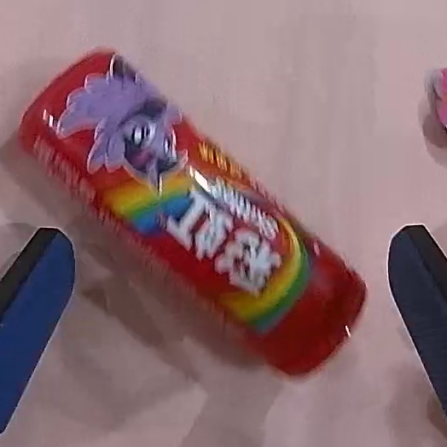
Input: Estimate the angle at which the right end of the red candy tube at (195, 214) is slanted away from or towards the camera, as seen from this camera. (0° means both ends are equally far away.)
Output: away by 7°
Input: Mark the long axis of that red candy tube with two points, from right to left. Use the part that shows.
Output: (342, 342) and (54, 79)
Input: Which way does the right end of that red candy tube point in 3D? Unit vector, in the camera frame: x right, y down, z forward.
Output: [0.73, 0.67, 0.15]
